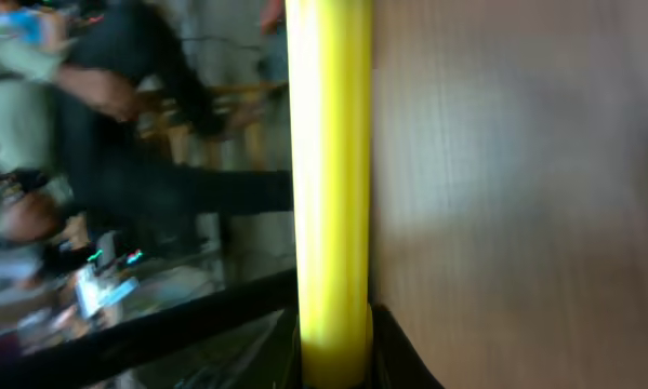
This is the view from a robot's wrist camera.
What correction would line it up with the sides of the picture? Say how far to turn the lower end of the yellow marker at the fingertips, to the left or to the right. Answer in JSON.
{"turn": "none", "degrees": 0}
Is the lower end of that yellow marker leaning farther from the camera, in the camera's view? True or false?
True
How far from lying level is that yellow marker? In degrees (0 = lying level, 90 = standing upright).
3°
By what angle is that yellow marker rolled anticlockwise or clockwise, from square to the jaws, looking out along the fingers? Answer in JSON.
{"direction": "none", "degrees": 0}
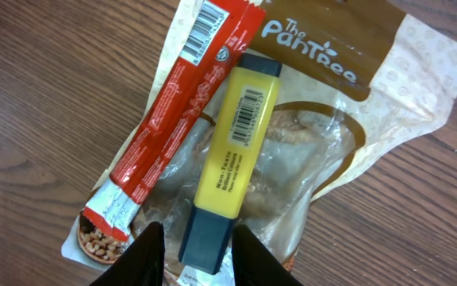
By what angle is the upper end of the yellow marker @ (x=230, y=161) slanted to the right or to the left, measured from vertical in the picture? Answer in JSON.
{"direction": "right", "degrees": 17}
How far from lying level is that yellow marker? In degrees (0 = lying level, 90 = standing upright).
6°
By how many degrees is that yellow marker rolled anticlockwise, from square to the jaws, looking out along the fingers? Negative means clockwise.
-17
